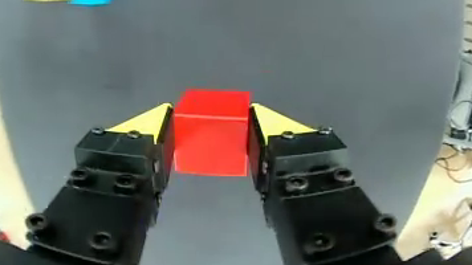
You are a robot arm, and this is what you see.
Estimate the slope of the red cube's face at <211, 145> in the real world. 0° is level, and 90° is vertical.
9°
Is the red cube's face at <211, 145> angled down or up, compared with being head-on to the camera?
down
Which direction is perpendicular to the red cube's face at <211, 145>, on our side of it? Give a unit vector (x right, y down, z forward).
x=-0.04, y=0.50, z=-0.86
